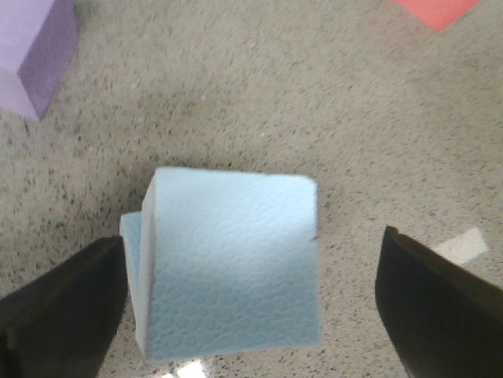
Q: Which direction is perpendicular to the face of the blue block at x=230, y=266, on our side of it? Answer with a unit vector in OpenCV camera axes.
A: (0.31, -0.17, -0.94)
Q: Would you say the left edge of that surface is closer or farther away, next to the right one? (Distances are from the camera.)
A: Closer
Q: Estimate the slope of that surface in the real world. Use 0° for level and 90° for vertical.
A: 2 deg
